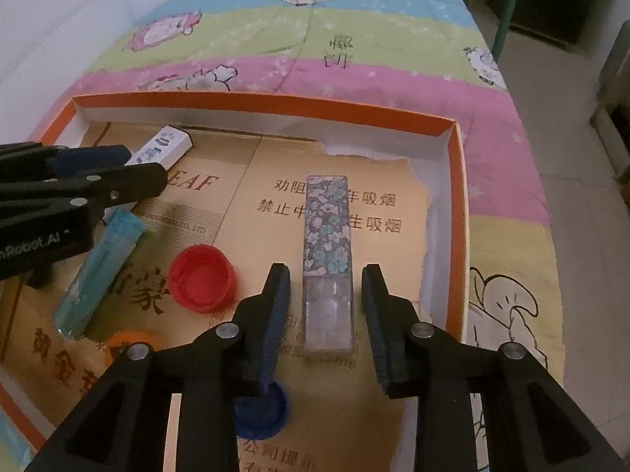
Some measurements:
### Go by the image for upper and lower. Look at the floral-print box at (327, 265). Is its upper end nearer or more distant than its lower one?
more distant

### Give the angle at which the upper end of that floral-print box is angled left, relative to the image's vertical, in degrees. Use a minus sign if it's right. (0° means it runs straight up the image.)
-2

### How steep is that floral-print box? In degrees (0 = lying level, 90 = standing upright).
0°

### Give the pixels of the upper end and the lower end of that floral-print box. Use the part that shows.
(330, 175) and (324, 355)

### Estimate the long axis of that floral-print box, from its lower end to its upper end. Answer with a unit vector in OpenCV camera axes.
(0.05, -0.90, 0.44)

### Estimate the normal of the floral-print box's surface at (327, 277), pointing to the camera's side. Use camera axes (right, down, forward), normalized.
(-0.11, -0.44, -0.89)

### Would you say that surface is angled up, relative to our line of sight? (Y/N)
Y

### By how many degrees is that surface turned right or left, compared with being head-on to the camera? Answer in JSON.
{"direction": "left", "degrees": 5}

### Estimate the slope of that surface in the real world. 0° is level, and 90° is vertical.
4°

